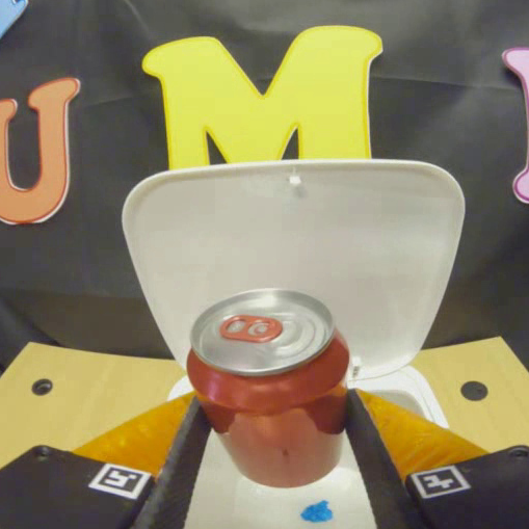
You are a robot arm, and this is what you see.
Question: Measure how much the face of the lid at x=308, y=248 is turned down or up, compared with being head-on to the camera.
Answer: Down by 31°

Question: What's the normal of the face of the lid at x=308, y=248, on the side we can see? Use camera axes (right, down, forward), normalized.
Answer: x=-0.04, y=0.55, z=-0.83

